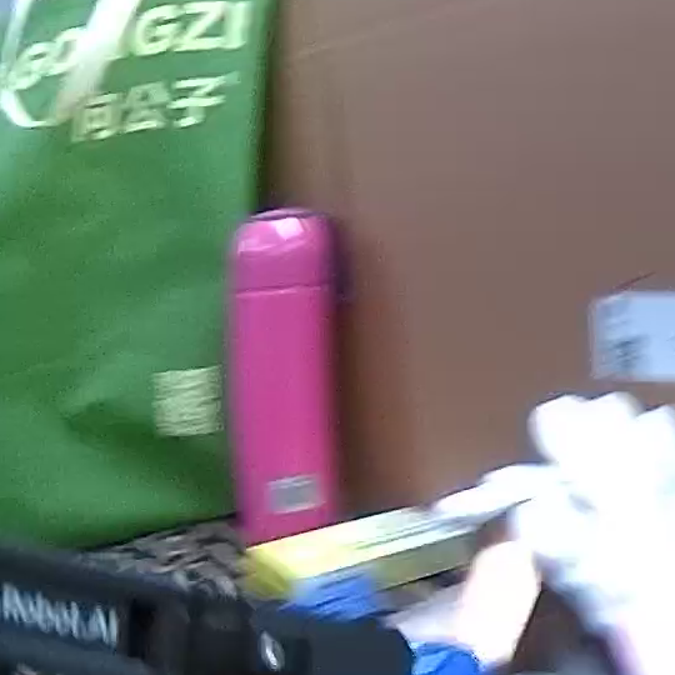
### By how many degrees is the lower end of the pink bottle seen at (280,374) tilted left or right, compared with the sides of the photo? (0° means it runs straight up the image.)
1 degree right

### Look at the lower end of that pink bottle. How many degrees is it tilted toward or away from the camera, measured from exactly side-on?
5 degrees away from the camera

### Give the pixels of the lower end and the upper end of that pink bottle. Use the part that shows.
(291,538) and (283,210)

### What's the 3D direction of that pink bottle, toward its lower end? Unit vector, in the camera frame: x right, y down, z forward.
x=0.03, y=1.00, z=0.05

